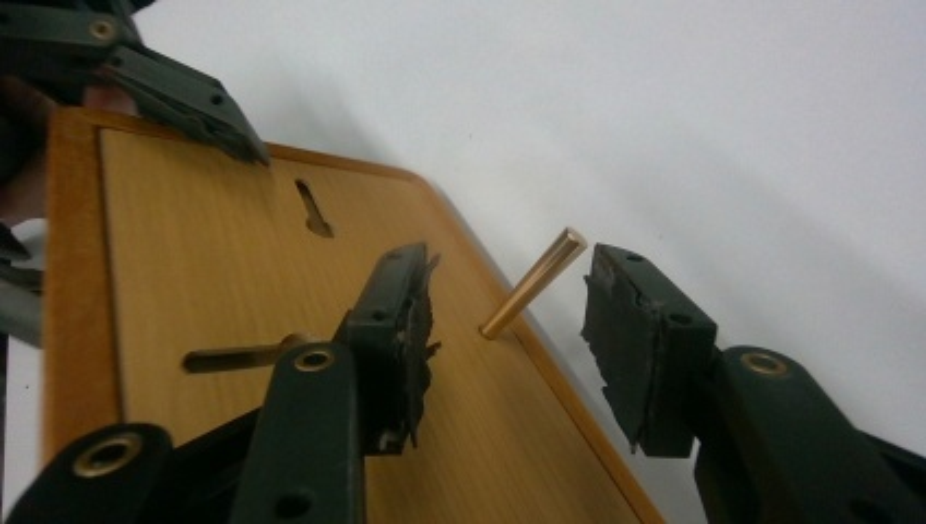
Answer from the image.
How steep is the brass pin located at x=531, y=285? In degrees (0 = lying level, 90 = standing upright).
43°
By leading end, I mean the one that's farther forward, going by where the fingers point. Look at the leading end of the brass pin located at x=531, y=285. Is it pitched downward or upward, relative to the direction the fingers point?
down
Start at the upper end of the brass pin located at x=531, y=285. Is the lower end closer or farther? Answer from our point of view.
farther
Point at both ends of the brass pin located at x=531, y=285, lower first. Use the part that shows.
x=484, y=335 and x=579, y=234
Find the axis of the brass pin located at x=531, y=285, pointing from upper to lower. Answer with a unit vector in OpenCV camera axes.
x=-0.48, y=0.63, z=0.60
